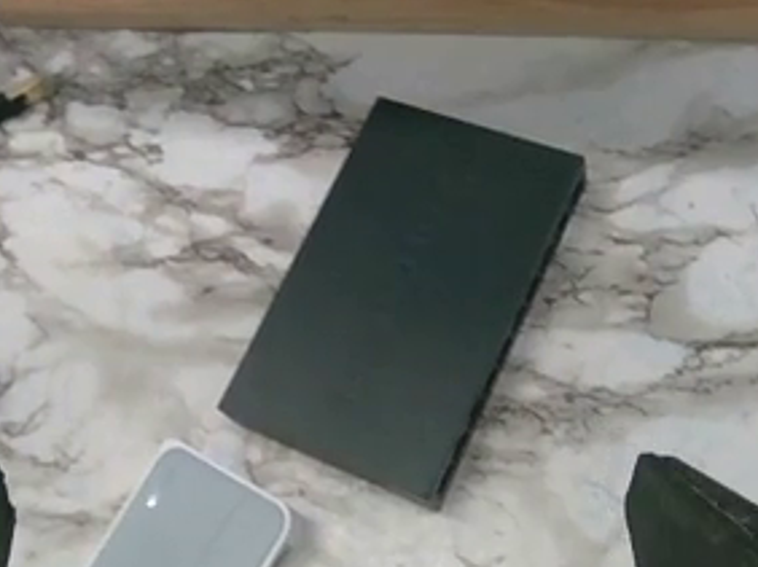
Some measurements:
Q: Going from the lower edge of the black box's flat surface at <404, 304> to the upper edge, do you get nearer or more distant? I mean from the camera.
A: More distant.
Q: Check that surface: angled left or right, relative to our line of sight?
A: Left.
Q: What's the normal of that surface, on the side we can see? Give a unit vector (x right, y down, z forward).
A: (-0.23, -0.39, -0.89)
